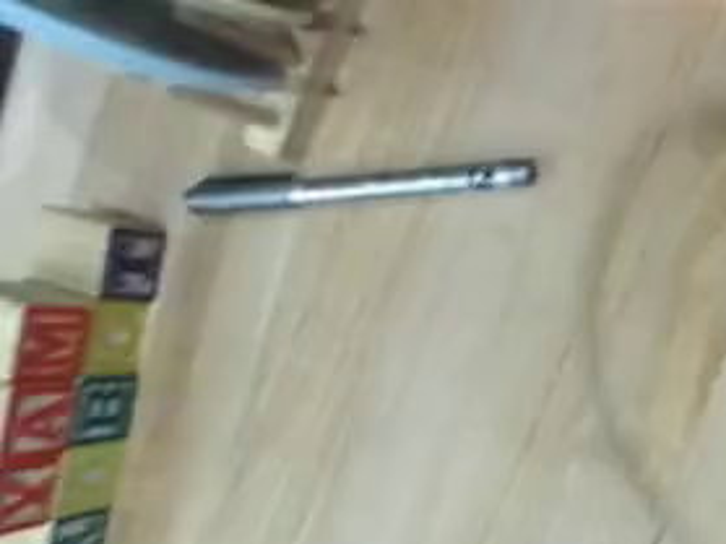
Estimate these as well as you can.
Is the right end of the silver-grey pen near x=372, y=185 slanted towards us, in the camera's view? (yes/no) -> yes
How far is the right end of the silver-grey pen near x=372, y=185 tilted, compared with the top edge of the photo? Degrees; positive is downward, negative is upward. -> -4
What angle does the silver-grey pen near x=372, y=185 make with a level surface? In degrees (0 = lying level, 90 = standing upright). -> 0°
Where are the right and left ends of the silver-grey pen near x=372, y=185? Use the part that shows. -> x=538, y=174 and x=184, y=198
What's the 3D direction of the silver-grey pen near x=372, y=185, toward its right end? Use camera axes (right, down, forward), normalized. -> x=0.87, y=-0.10, z=-0.48
